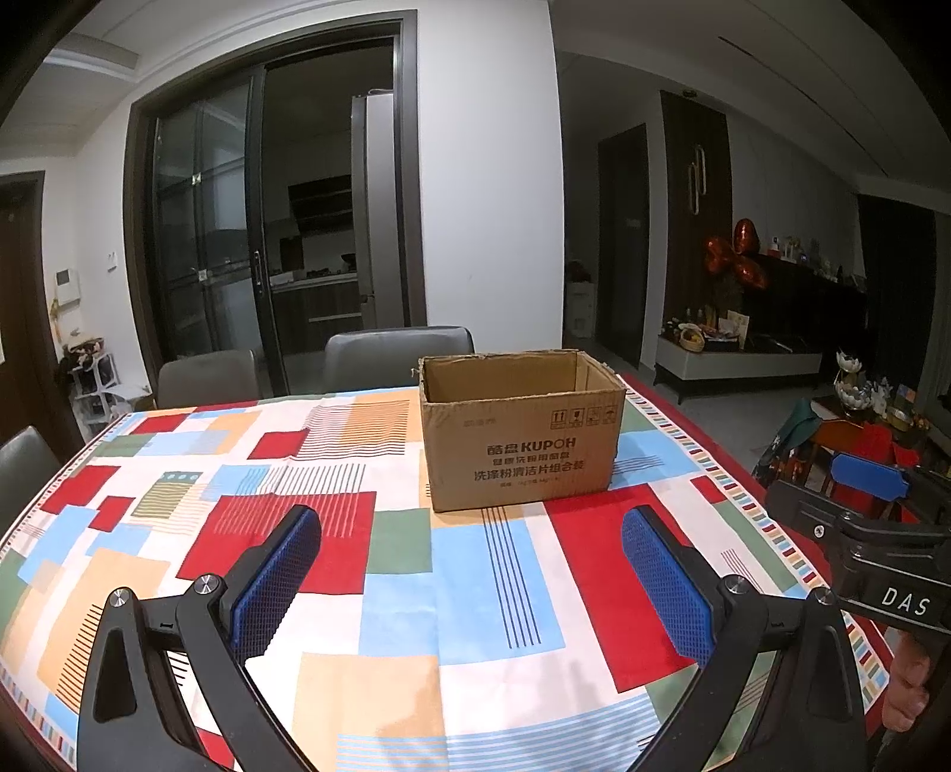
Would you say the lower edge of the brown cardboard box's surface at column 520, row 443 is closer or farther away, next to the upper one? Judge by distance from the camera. farther away
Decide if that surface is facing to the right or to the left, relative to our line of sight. to the right
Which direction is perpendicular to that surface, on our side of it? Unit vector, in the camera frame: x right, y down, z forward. (0.13, 0.41, -0.90)
